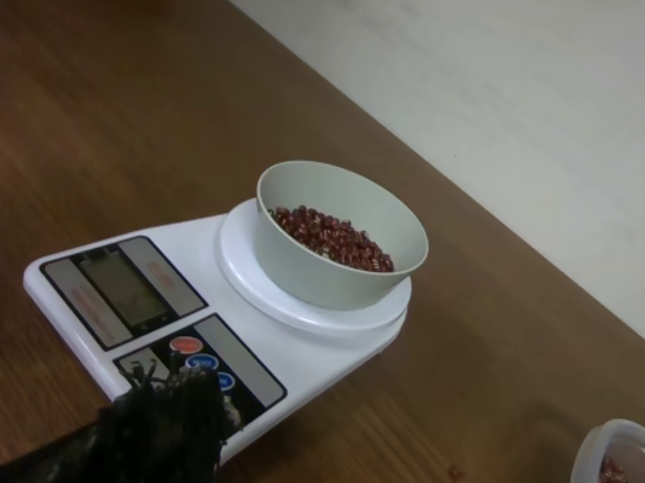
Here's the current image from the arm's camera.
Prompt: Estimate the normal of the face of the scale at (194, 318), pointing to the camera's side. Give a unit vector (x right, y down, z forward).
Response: x=0.28, y=-0.71, z=-0.65

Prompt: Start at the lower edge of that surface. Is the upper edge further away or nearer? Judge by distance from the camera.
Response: Further away

